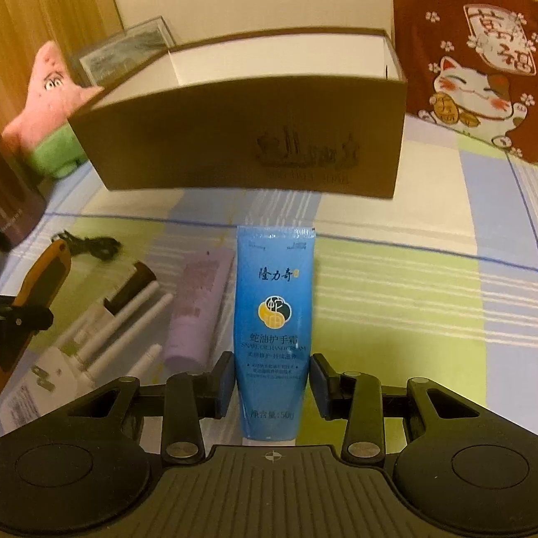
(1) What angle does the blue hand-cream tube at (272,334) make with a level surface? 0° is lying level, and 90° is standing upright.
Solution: 28 degrees.
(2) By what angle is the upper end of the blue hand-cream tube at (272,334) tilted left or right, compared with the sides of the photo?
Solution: Right by 3 degrees.
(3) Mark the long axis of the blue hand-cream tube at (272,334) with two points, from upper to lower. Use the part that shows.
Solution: (277,227) and (267,441)
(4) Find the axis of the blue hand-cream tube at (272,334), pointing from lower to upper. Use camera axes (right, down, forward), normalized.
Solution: [0.05, -0.99, 0.13]
